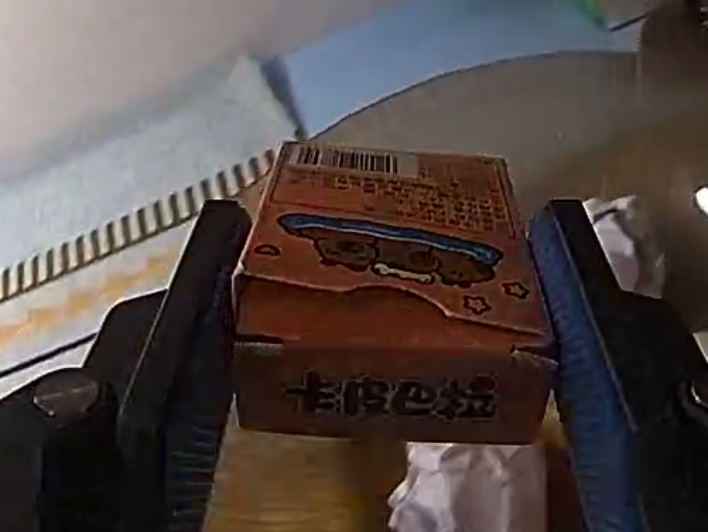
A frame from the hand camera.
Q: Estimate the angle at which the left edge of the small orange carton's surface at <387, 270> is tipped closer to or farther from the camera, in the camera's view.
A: closer to the camera by 7 degrees
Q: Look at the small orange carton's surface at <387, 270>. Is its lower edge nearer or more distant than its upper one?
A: nearer
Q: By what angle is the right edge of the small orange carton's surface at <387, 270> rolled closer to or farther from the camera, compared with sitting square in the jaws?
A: farther from the camera by 4 degrees
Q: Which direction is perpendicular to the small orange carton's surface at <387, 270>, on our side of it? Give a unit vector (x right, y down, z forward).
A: [0.06, -0.78, -0.63]
